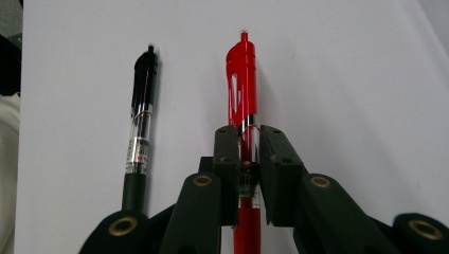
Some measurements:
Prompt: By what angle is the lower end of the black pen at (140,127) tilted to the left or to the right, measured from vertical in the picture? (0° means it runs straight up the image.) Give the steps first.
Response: Ends: lower (134,211); upper (146,45)
Result: 4° left

